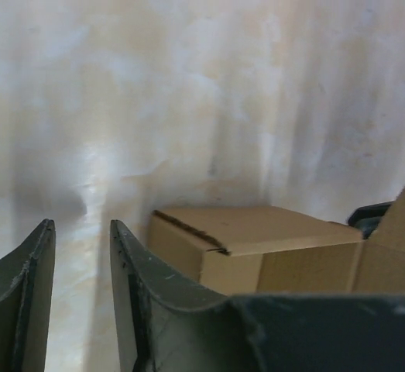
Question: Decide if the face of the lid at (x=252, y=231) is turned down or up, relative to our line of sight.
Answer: up

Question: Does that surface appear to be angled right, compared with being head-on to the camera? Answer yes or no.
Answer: yes

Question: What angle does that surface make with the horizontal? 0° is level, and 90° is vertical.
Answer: 88°

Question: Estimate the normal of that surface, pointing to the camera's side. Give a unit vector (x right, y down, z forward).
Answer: x=0.15, y=-0.97, z=-0.18

